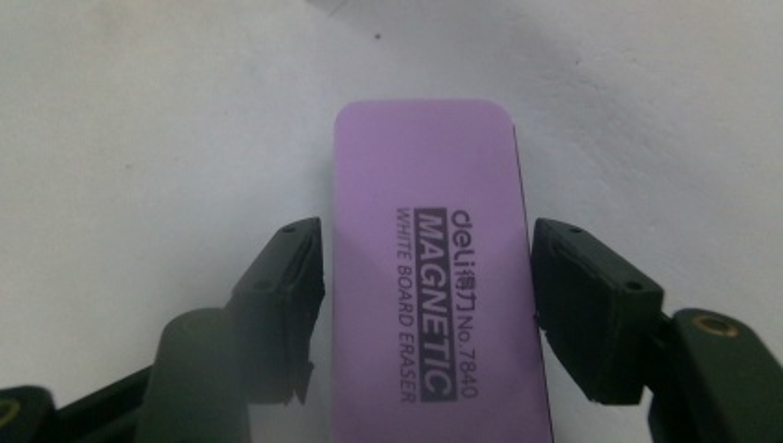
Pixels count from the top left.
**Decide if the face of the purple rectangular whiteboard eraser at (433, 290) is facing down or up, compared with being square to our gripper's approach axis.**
Up.

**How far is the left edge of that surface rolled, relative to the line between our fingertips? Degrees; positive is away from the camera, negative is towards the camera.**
0

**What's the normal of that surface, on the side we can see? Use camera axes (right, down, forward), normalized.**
[0.01, -0.22, -0.97]

